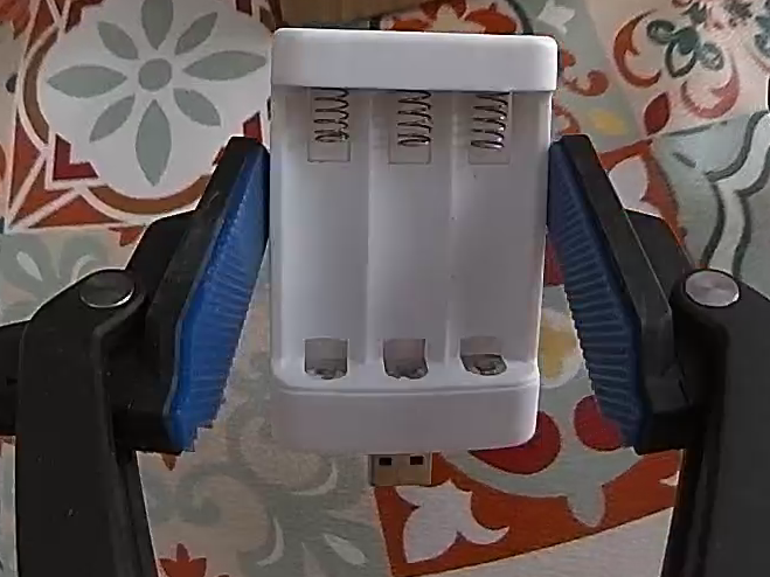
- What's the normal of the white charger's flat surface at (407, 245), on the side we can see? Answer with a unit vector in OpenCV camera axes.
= x=0.00, y=0.13, z=-0.99
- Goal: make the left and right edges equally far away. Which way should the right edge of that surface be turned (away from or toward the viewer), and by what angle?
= Turn it 2° toward the viewer
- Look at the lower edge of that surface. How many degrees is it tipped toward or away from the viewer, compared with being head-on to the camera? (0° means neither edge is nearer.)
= 4° away from the viewer
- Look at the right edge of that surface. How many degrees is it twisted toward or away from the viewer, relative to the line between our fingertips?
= 1° away from the viewer
